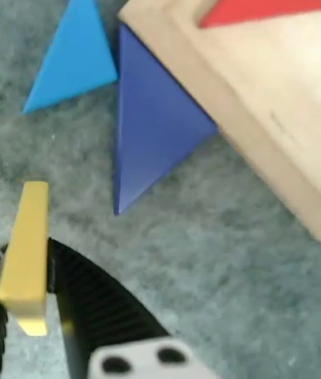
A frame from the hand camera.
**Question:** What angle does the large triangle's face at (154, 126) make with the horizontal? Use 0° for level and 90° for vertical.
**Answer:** 1 degree

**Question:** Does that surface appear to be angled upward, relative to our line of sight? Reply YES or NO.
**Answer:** NO

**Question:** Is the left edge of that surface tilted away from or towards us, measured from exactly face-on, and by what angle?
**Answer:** towards by 13 degrees

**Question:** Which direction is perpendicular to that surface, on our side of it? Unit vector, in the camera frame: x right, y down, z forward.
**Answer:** [0.23, 0.34, -0.91]

